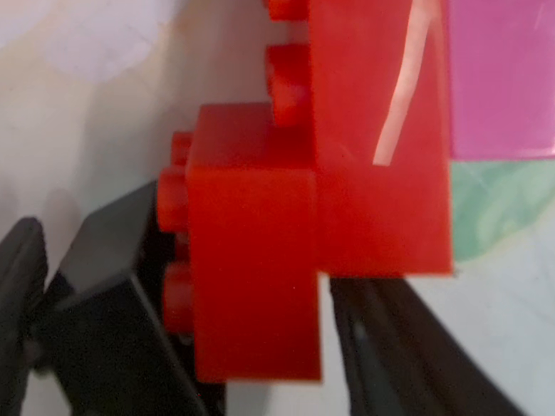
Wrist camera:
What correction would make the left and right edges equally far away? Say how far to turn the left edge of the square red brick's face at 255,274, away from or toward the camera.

turn it away from the camera by 2 degrees

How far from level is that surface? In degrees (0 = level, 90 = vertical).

0 degrees

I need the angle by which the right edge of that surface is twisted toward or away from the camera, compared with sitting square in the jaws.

toward by 4 degrees

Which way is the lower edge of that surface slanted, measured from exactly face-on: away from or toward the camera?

away

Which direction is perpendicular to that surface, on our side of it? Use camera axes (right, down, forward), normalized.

x=0.08, y=0.45, z=-0.89

